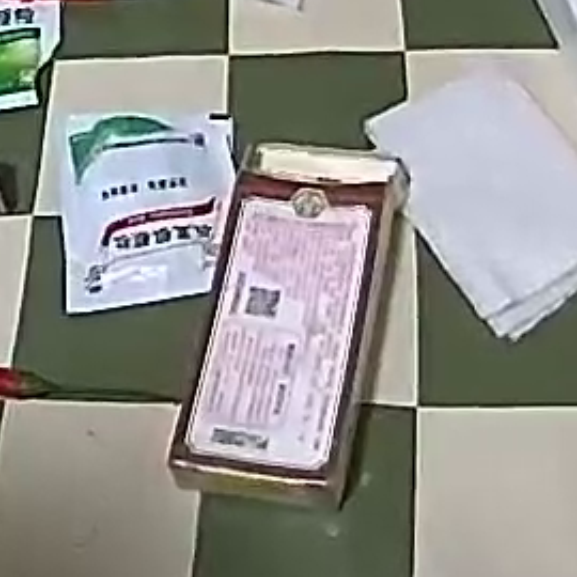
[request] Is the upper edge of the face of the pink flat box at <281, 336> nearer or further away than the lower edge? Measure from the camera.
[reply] Further away
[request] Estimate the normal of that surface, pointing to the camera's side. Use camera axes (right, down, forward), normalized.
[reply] x=-0.05, y=-0.52, z=-0.85
